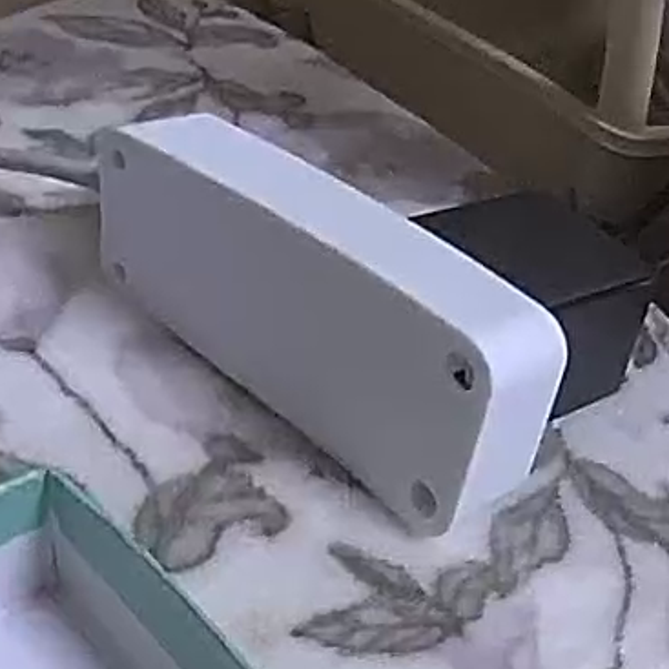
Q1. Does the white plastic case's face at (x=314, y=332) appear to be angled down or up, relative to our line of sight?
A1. Down.

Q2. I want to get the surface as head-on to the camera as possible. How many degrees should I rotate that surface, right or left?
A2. Turn it right by 45 deg.

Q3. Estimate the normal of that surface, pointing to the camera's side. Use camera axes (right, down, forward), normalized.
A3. x=-0.67, y=0.25, z=-0.69

